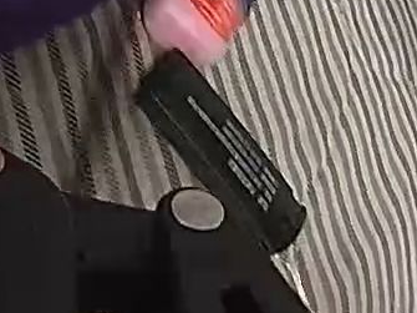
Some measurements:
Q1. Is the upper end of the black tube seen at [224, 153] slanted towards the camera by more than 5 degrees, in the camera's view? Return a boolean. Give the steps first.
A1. Ends: upper [147, 66]; lower [297, 240]
Axis, lower to upper (right, down, forward): x=-0.64, y=-0.67, z=-0.38
Result: true

